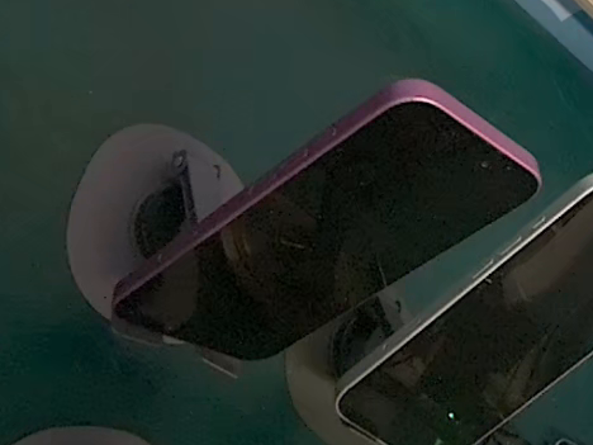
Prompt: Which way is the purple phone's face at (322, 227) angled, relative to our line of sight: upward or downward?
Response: Down

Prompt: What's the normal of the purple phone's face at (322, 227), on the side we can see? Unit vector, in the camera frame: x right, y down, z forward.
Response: x=-0.04, y=0.81, z=-0.59

